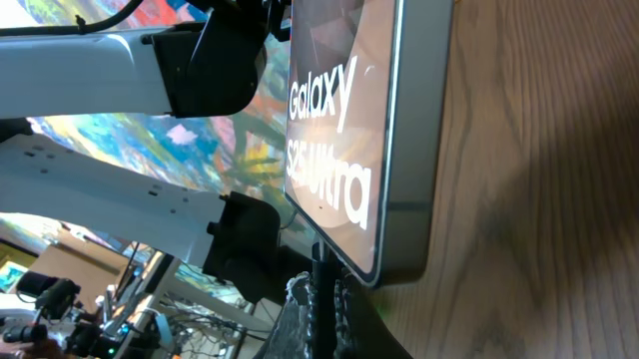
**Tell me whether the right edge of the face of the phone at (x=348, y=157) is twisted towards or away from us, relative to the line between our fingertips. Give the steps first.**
Normal (right, down, forward): x=-0.96, y=-0.04, z=-0.26
Line between the fingertips: x=1.00, y=0.01, z=0.00
Result: towards

